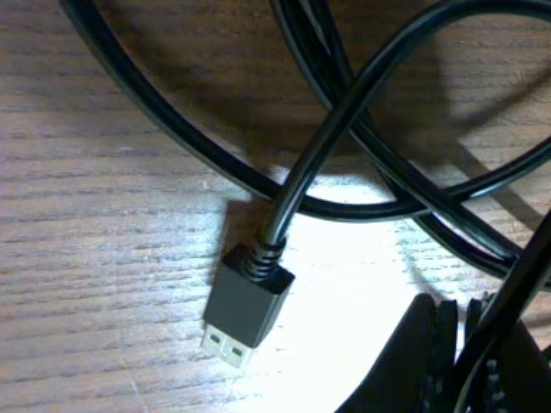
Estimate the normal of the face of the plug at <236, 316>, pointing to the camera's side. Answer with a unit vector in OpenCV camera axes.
x=-0.48, y=0.49, z=-0.73

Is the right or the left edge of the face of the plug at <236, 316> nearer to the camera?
the right edge

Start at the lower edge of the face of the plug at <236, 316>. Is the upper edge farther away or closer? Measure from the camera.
closer

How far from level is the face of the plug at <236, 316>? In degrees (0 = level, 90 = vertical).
26°

